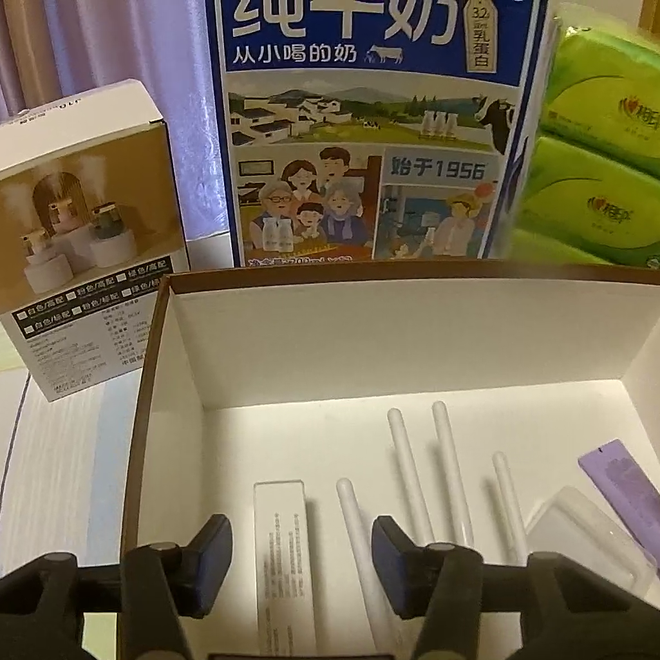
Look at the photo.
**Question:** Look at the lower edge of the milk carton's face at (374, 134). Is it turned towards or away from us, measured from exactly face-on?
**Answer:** away from us

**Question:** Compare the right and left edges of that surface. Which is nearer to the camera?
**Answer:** the left edge

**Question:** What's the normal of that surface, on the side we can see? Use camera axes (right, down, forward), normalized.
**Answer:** [0.08, 0.71, -0.70]

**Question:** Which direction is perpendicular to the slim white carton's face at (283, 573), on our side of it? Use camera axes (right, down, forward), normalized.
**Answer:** [0.00, -0.70, -0.72]

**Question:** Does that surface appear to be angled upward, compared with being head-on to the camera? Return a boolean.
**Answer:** true

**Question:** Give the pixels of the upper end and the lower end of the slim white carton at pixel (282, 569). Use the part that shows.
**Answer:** (275, 481) and (290, 656)

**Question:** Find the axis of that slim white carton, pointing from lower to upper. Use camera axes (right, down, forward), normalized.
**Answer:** [-0.13, -0.71, 0.69]

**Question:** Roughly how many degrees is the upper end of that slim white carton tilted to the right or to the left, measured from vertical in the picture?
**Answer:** to the left by 5°

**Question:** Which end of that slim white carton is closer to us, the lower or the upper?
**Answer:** the lower end

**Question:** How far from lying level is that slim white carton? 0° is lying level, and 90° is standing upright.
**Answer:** 2°

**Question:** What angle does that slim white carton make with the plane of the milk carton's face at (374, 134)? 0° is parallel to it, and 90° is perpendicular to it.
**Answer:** 87°

